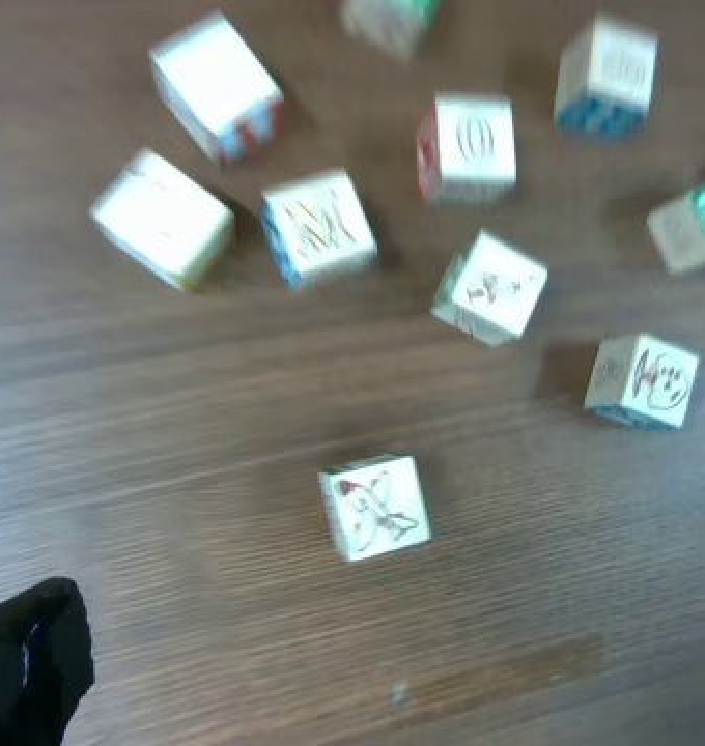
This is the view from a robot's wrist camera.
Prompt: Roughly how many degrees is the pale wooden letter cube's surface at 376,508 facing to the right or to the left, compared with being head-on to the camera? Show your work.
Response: Normal (right, down, forward): [0.15, -0.03, -0.99]
Result: Right by 11°

